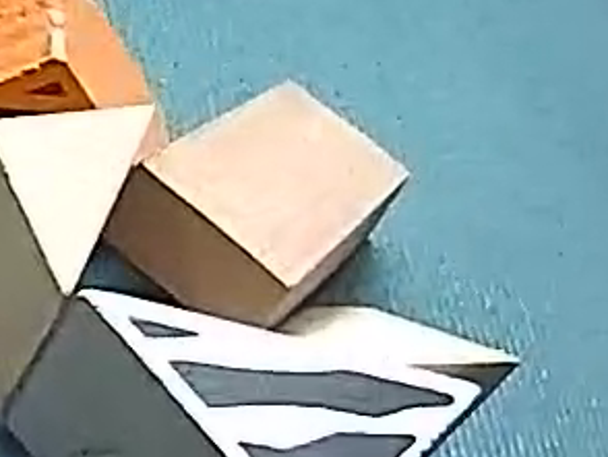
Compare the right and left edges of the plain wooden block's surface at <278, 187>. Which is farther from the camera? the right edge
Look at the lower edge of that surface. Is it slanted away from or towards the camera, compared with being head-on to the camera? towards the camera
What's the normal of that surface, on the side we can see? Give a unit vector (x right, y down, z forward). [0.55, -0.71, -0.44]
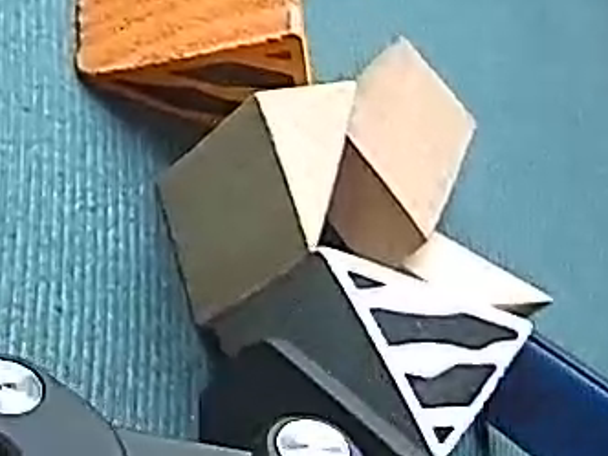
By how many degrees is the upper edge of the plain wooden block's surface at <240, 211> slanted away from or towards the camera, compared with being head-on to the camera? 8 deg towards the camera
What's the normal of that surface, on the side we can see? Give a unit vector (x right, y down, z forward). [-0.66, 0.11, -0.75]
